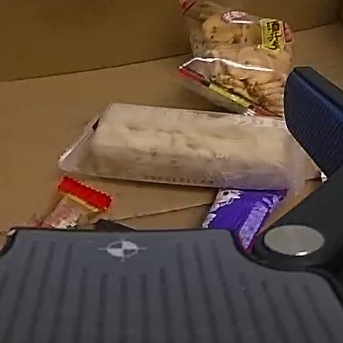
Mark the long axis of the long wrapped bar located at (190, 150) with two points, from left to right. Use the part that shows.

(61, 135) and (318, 158)

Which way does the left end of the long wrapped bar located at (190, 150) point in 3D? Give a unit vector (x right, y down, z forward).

[-0.98, -0.11, 0.18]

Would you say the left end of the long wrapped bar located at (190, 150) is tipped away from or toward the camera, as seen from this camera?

Away from the camera

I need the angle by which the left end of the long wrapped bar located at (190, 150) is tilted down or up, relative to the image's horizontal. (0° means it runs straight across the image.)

Up by 5 deg

